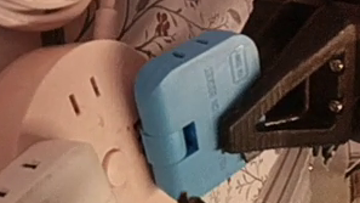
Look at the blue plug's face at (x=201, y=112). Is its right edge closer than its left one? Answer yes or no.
no
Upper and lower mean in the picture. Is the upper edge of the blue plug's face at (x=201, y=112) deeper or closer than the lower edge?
closer
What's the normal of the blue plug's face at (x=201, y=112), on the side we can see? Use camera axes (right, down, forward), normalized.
x=0.58, y=0.31, z=-0.75
